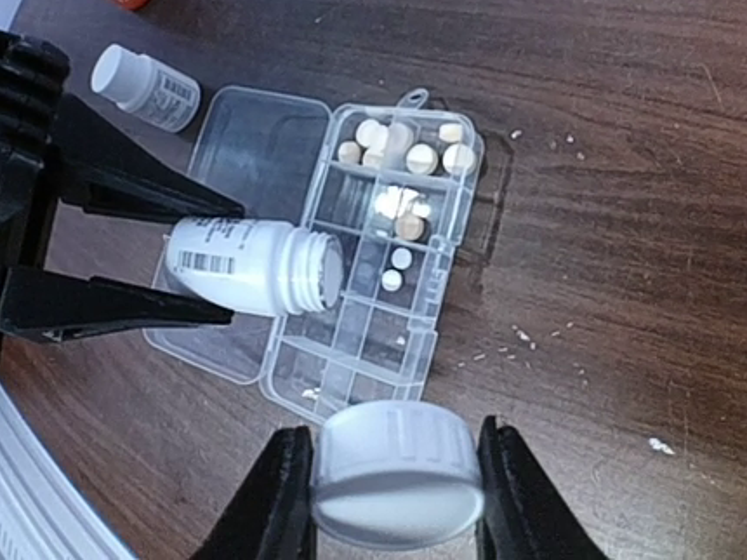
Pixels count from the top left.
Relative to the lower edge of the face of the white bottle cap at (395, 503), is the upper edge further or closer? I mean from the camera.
Closer
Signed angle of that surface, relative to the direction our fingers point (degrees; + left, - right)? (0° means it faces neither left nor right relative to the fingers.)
-2
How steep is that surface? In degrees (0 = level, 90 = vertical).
51°
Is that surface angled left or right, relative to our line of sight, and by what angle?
Right by 4°
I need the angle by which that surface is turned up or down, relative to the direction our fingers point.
Up by 4°
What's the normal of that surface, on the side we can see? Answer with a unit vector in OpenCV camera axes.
(0.01, 0.55, -0.84)
